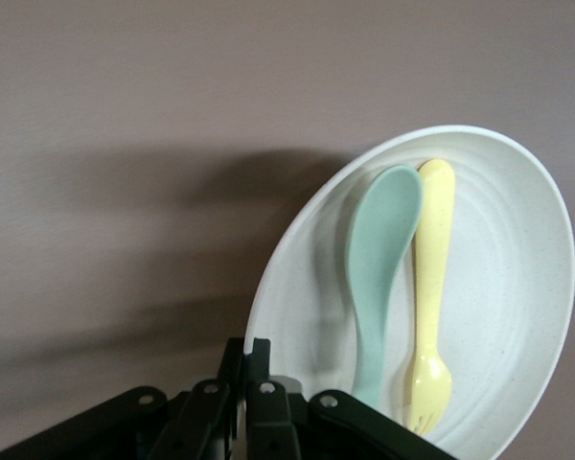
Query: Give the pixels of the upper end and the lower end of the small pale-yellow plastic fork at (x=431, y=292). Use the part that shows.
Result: (x=435, y=159) and (x=425, y=436)
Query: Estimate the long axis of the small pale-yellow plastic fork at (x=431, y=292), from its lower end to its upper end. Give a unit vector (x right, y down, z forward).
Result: (-0.07, -0.97, -0.25)
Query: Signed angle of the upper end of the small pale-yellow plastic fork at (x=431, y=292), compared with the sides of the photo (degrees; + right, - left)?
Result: 2
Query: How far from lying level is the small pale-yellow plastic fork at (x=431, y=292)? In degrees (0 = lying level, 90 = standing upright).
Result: 6°
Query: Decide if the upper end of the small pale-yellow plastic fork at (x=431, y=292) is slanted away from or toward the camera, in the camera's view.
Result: toward
